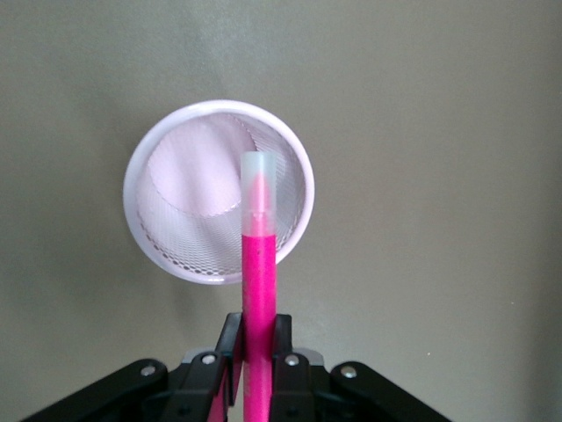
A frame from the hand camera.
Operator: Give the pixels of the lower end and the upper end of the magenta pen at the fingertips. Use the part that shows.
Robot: <259, 421> and <258, 151>
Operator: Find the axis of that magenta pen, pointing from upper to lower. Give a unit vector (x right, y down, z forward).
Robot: x=0.00, y=1.00, z=0.08
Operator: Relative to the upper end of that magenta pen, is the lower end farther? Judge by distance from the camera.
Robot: Yep
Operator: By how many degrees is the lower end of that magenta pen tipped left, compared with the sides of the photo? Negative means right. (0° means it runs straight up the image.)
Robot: 0
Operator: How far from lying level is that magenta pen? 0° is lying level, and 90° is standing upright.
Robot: 13 degrees
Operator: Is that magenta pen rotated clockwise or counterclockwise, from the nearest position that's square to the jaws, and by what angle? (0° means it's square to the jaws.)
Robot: 1 degree clockwise
